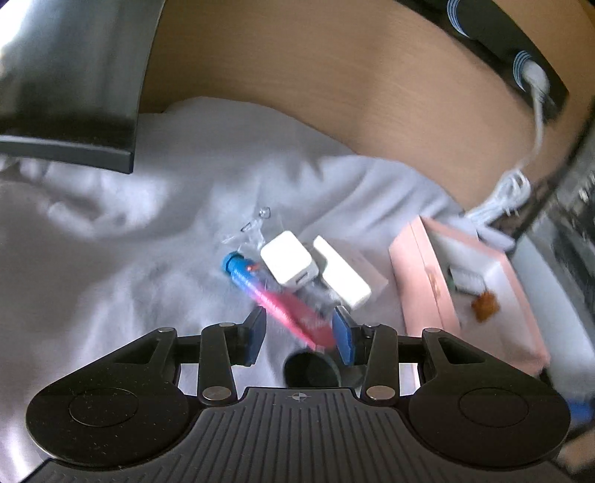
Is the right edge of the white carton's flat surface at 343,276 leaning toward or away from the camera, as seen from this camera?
toward the camera
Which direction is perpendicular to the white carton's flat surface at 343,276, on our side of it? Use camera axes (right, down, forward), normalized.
[-0.45, -0.11, -0.89]
